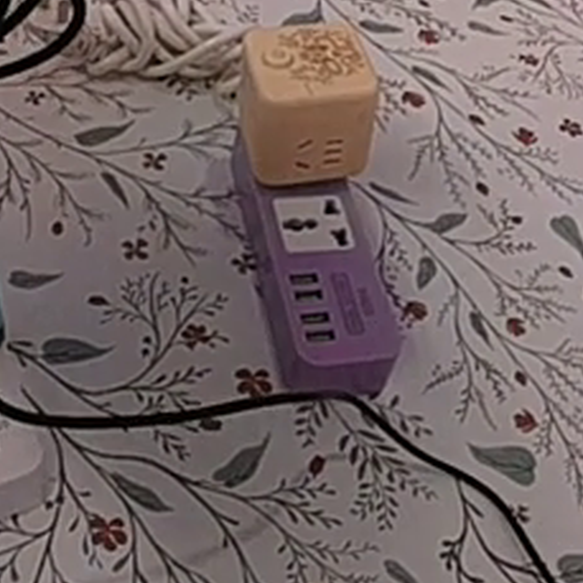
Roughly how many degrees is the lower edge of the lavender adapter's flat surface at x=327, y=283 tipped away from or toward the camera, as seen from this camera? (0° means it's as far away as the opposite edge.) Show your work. Normal (right, down, forward): x=0.14, y=-0.59, z=-0.79
Result: Toward the camera by 38°
